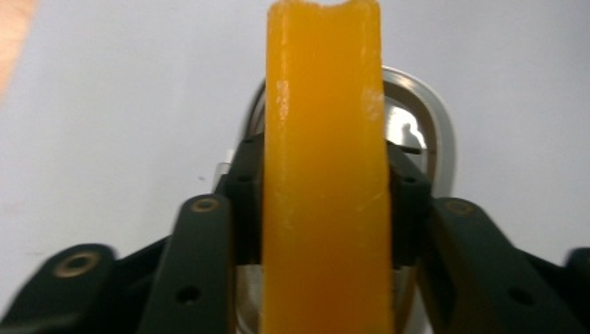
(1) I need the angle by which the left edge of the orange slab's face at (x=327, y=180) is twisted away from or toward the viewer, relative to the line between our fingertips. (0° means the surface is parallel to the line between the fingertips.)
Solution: 0°
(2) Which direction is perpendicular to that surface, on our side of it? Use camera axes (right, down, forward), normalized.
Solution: (0.01, -0.12, -0.99)
